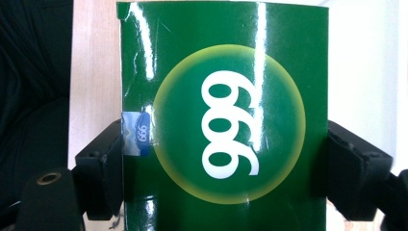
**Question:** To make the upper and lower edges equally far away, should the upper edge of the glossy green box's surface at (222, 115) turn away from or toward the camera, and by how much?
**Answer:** turn it 3° away from the camera

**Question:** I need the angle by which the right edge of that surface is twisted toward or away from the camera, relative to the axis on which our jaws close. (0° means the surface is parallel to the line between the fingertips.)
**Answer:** 2° away

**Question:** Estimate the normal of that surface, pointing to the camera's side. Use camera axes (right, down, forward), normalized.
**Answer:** (0.04, 0.05, -1.00)

